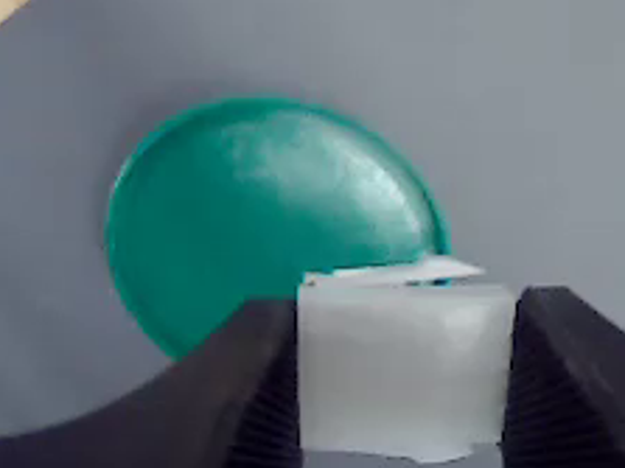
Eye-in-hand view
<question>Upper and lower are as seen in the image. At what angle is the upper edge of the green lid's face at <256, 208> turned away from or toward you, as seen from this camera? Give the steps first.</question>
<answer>Normal (right, down, forward): (-0.10, 0.15, -0.98)
Result: toward by 7°</answer>
